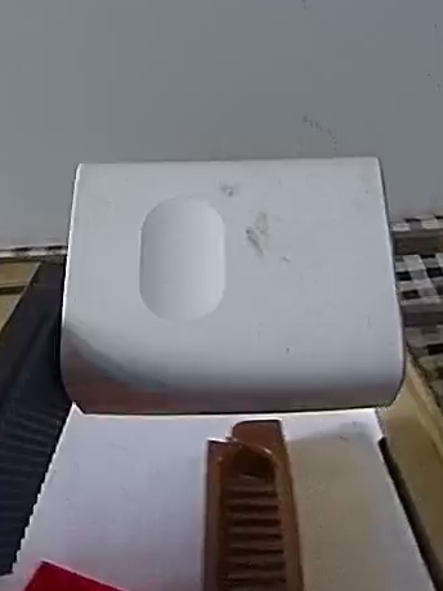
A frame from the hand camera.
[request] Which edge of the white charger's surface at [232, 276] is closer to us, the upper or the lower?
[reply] The lower edge.
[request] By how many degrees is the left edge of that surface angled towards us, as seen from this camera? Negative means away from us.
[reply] -3
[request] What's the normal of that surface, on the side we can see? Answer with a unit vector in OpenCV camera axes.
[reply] [-0.06, -0.38, -0.92]
